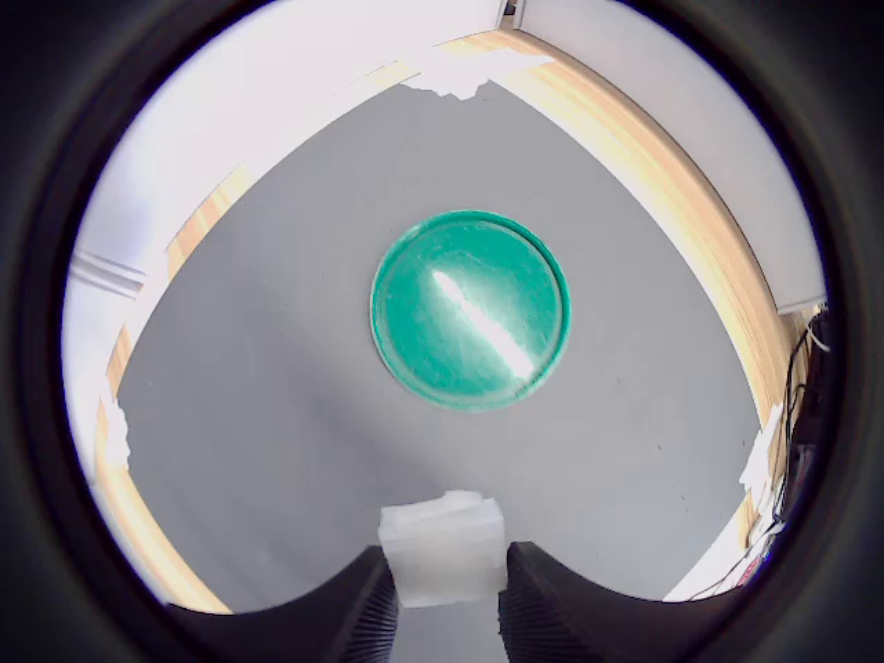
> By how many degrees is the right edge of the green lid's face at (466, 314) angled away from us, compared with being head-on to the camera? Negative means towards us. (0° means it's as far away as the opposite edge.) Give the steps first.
Normal (right, down, forward): [0.02, -0.13, -0.99]
Result: 4
